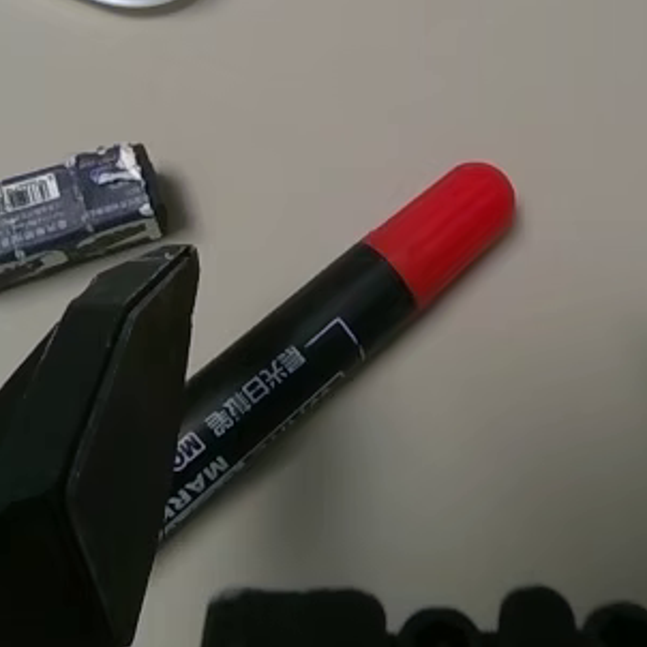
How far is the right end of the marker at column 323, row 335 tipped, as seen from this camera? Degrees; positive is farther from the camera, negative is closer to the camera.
12
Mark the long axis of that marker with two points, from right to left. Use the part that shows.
column 498, row 170 and column 136, row 512
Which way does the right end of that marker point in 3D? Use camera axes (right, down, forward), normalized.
[0.72, -0.67, 0.20]
